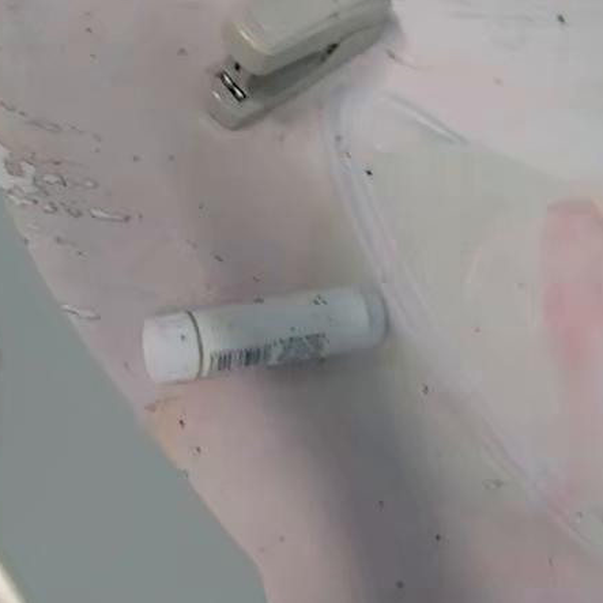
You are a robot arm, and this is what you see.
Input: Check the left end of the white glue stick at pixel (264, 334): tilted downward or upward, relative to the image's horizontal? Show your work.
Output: Ends: left (142, 356); right (388, 313)
Result: Downward.
